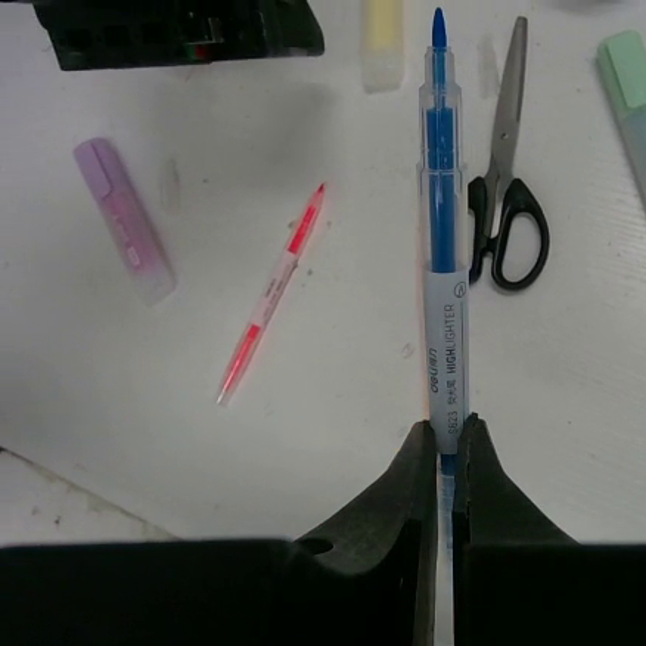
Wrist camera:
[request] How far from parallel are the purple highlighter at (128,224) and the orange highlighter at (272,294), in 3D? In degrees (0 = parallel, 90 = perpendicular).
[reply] 58 degrees
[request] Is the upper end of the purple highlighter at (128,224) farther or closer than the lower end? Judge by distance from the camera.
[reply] Farther
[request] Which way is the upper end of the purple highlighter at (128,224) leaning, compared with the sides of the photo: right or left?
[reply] Left
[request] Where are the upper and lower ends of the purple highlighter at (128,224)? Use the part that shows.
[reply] (89,140) and (164,300)
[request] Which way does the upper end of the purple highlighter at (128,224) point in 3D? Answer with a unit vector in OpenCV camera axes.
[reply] [-0.42, -0.85, 0.32]
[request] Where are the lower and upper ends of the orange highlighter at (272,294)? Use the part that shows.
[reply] (219,404) and (325,185)
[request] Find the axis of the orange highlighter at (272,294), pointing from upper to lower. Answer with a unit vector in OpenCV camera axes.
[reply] [-0.43, 0.89, 0.14]
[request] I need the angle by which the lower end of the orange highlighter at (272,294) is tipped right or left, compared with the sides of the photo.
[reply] 26 degrees left
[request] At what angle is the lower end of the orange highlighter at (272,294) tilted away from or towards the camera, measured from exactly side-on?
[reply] 8 degrees away from the camera
